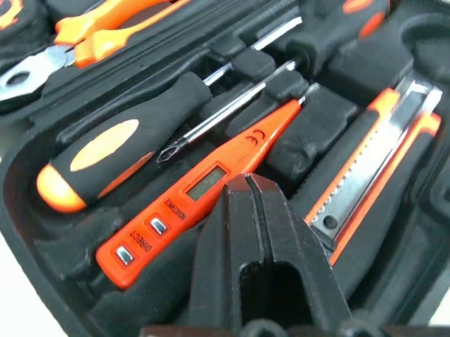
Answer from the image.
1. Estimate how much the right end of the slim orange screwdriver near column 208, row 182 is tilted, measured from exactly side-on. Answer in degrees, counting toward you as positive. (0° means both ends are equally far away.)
-22
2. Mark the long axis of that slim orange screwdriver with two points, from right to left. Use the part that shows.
column 305, row 98 and column 104, row 272
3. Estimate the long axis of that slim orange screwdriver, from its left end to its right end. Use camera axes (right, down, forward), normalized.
(0.70, -0.61, 0.38)
